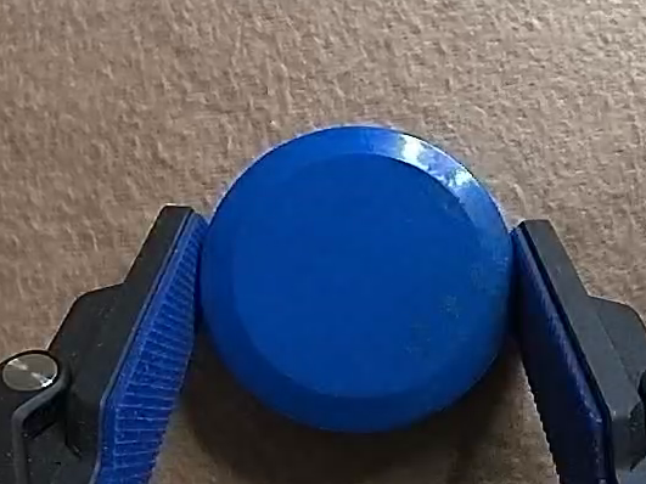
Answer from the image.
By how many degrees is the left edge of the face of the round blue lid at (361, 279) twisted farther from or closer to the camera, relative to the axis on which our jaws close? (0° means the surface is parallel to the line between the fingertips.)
2° closer to the camera
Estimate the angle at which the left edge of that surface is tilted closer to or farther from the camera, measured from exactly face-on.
3° closer to the camera
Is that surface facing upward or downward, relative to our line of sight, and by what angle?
5° upward
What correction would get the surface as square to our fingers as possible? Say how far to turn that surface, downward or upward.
turn it 39° downward
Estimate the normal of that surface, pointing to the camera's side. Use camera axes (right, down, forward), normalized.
[0.00, -0.13, -0.99]
